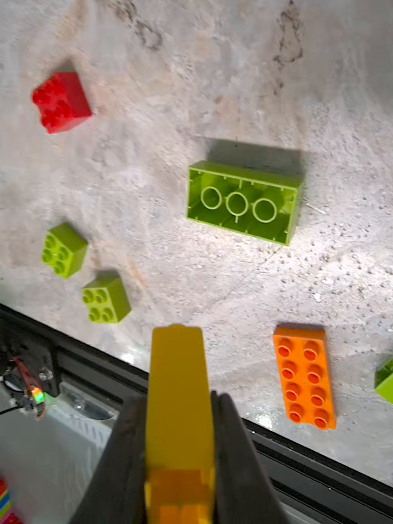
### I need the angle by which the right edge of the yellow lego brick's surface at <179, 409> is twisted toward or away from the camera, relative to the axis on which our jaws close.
1 degree away

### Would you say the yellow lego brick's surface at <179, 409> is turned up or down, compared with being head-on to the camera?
up

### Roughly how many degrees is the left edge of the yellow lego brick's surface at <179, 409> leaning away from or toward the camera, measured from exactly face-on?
3 degrees toward

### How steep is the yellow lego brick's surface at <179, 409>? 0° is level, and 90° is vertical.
87 degrees

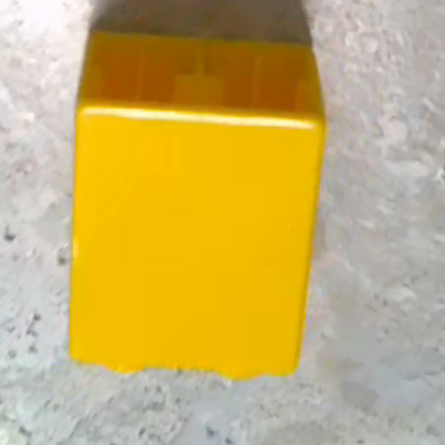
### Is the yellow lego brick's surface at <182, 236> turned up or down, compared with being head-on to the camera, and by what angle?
42 degrees down

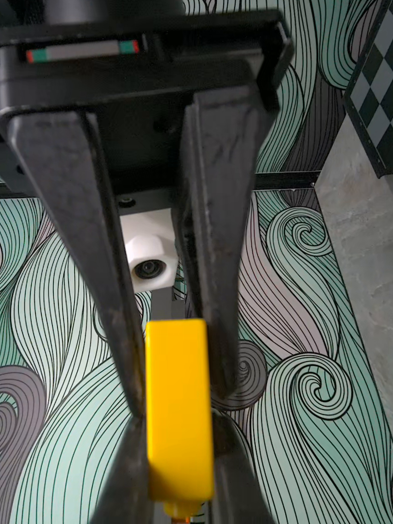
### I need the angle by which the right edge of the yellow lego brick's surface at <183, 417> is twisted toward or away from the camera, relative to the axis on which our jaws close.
1 degree away

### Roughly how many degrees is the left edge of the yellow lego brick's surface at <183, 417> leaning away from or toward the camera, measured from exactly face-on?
2 degrees toward

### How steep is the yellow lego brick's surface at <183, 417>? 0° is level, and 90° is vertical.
87 degrees

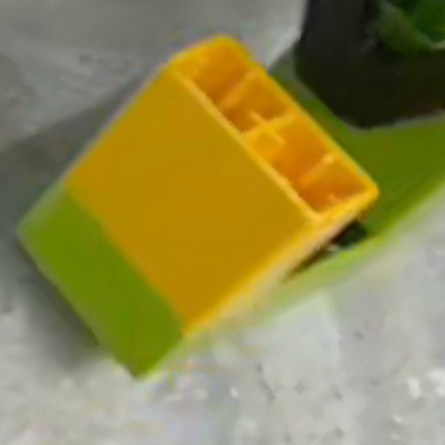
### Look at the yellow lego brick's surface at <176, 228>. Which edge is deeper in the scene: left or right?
left

